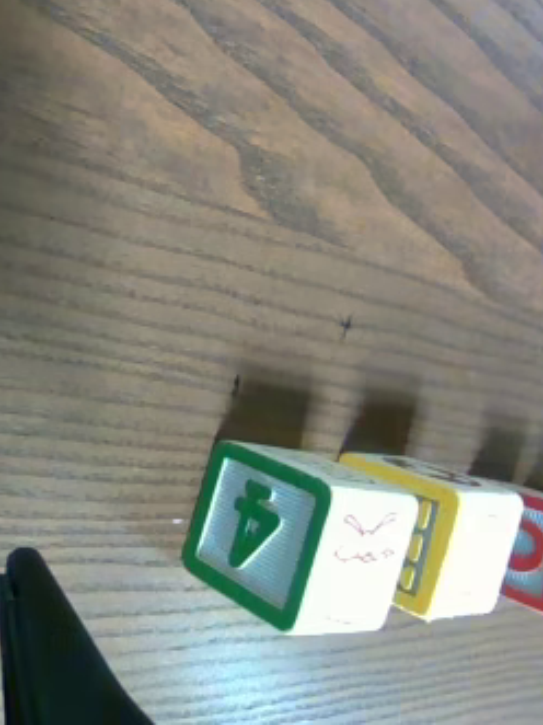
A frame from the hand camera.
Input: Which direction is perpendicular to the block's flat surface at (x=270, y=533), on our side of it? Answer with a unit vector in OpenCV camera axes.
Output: x=-0.59, y=-0.18, z=-0.79
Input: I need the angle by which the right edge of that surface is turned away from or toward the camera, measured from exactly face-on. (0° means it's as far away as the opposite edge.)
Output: 36 degrees toward.
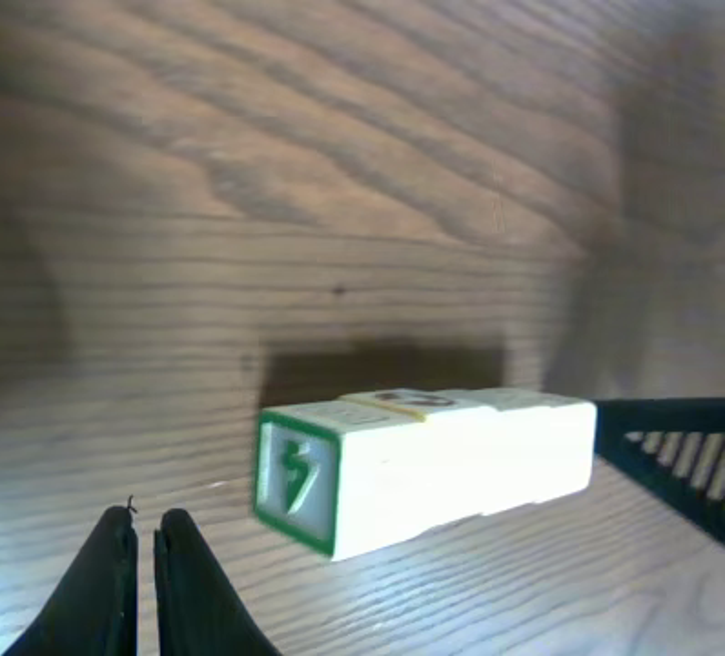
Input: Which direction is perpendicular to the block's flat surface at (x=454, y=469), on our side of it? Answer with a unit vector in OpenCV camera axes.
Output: x=0.78, y=0.09, z=-0.63
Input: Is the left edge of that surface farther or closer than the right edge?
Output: Closer.
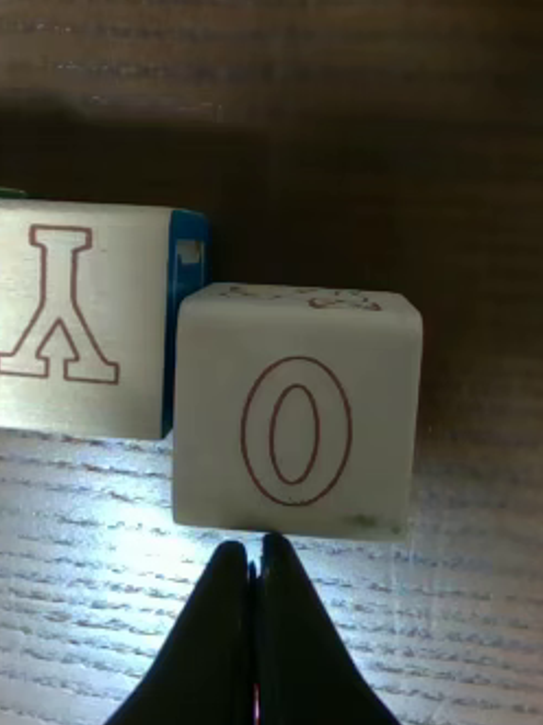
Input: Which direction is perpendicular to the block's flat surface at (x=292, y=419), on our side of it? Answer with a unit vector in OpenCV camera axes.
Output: x=-0.05, y=0.15, z=-0.99
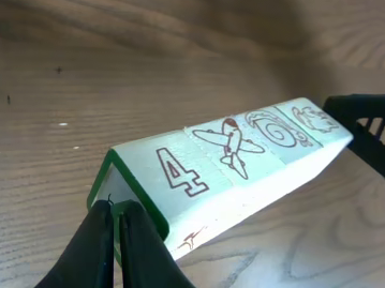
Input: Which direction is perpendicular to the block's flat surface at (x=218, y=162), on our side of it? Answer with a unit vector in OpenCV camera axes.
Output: x=0.44, y=-0.67, z=-0.60
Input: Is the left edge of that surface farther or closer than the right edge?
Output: Closer.
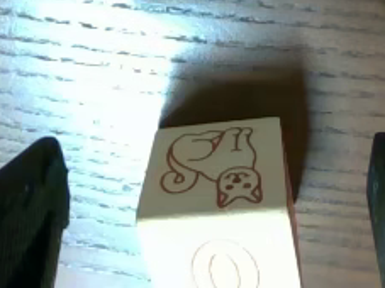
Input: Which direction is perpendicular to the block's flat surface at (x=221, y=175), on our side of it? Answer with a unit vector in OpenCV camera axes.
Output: x=-0.17, y=-0.77, z=-0.61
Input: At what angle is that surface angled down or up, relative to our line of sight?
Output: 48 degrees up.
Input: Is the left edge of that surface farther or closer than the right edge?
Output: Farther.
